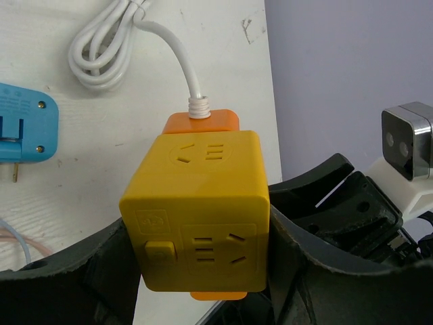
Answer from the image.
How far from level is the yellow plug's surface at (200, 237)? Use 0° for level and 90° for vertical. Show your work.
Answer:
Normal (right, down, forward): [-0.04, 0.47, -0.88]
Up: [0.79, -0.01, -0.62]
Result: 59 deg
